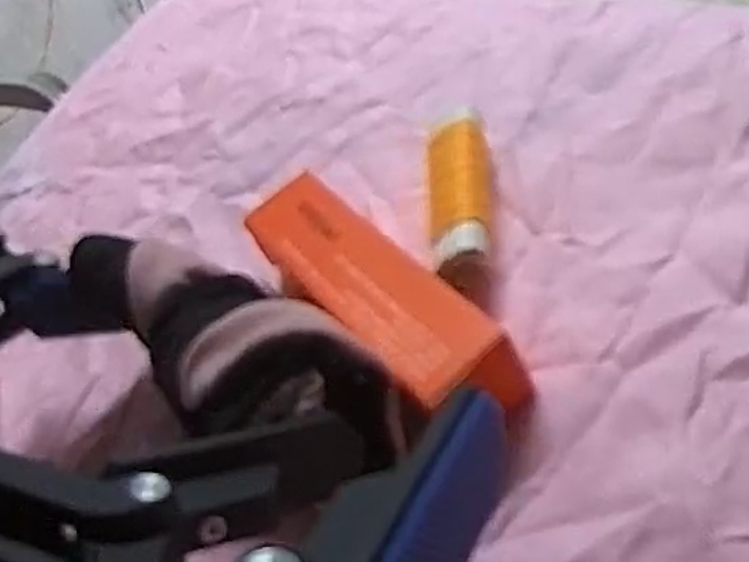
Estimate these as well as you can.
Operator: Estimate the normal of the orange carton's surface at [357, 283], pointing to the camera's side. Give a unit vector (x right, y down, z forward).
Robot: (-0.40, -0.62, -0.67)
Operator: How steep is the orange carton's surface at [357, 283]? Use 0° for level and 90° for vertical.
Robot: 3 deg
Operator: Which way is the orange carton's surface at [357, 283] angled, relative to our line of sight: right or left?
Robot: left
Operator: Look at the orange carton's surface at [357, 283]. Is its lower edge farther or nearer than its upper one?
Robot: nearer
